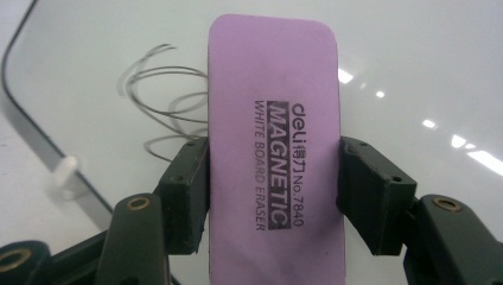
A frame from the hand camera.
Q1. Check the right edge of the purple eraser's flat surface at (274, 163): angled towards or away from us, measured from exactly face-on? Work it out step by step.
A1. Normal (right, down, forward): [0.11, -0.06, -0.99]
Result: away

